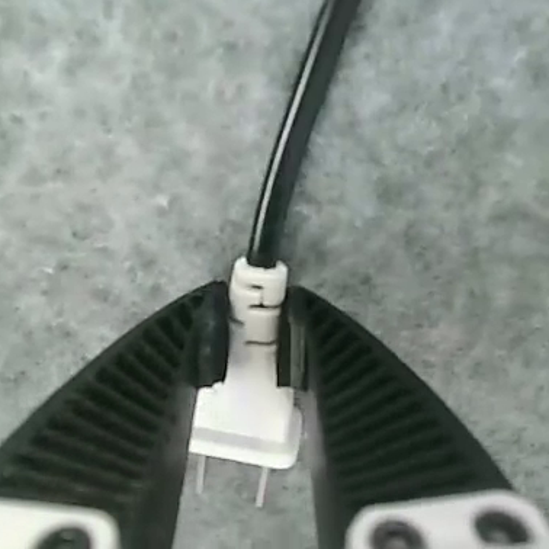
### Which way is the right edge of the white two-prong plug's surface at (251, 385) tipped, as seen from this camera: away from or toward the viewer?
Toward

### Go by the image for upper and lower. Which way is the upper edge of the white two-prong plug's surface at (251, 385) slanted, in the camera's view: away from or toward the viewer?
Toward

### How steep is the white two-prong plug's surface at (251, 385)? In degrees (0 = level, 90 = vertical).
3°

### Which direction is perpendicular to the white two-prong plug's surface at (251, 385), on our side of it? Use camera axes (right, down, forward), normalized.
[-0.09, 0.50, -0.86]

